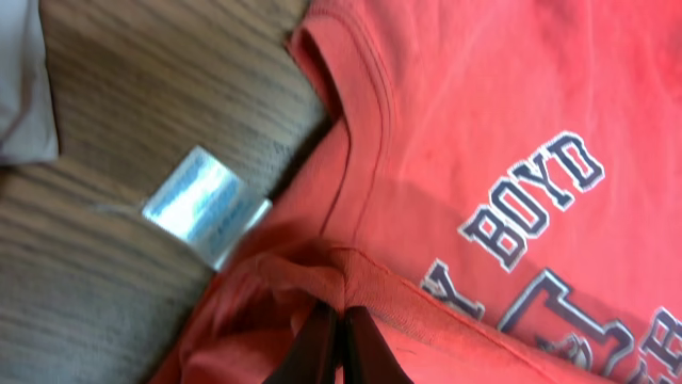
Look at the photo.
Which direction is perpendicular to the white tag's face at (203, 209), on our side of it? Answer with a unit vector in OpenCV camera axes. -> x=0.31, y=0.10, z=-0.95
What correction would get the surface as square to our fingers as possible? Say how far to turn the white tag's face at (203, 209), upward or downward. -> turn it downward by 20 deg
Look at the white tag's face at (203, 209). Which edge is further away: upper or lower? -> the lower edge
